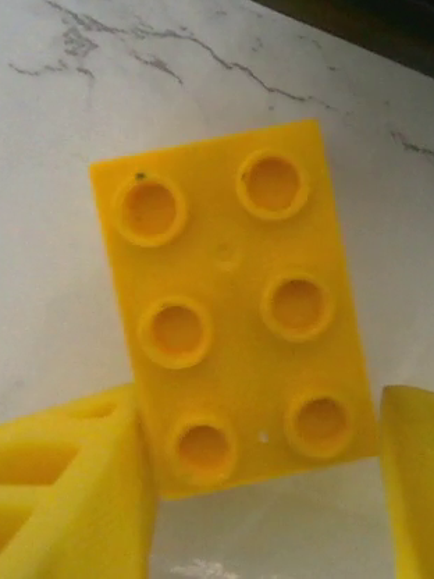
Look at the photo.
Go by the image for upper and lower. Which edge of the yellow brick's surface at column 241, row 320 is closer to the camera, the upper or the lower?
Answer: The upper edge
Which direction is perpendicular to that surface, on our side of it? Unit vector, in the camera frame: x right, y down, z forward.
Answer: [-0.01, 0.21, -0.98]
